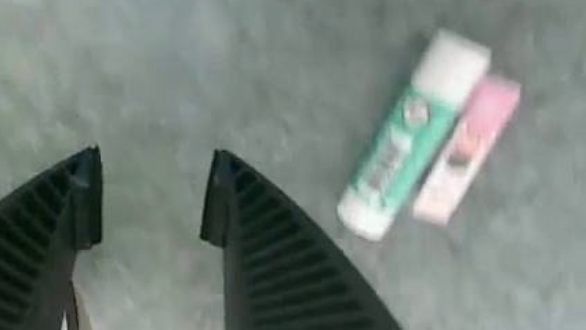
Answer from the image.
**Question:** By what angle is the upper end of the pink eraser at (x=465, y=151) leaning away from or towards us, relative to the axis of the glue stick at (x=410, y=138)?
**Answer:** towards by 4°

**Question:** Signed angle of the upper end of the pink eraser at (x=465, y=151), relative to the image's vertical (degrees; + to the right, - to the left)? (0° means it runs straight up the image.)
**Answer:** 29

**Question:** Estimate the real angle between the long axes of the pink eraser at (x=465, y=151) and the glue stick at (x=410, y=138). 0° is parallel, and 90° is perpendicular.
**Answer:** 4°

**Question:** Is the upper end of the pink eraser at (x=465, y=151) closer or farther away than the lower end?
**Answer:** closer

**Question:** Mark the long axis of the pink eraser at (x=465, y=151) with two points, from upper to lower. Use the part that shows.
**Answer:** (x=506, y=78) and (x=425, y=222)

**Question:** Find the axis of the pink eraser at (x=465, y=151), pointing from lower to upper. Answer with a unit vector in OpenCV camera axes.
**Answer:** (0.41, -0.85, -0.32)

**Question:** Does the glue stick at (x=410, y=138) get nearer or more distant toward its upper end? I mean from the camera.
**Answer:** nearer

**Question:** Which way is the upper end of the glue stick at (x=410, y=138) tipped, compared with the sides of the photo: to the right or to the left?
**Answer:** right

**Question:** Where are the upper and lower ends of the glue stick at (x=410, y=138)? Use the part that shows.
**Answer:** (x=468, y=41) and (x=355, y=232)

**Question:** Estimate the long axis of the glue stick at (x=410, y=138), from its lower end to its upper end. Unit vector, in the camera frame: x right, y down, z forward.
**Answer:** (0.47, -0.84, -0.27)

